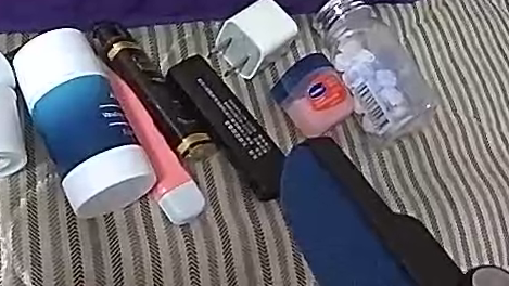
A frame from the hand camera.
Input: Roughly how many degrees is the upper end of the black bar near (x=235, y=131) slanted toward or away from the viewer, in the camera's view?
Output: 13 deg away from the viewer.
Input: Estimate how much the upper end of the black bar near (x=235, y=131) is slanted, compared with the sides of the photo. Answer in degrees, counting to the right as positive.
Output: -36
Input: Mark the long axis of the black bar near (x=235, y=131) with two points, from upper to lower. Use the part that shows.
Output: (x=181, y=58) and (x=288, y=204)
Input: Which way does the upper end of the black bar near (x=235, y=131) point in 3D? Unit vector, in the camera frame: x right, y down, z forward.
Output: x=-0.59, y=-0.79, z=0.19
